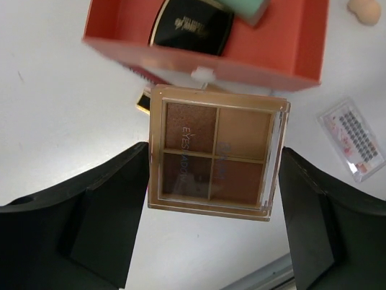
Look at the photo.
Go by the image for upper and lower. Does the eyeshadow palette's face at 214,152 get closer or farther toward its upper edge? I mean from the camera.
Closer.
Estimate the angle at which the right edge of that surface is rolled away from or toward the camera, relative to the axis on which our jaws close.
Away by 1°.
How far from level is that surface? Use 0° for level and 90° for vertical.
20°.
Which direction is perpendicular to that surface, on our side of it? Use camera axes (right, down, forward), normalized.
[-0.10, 0.31, -0.95]
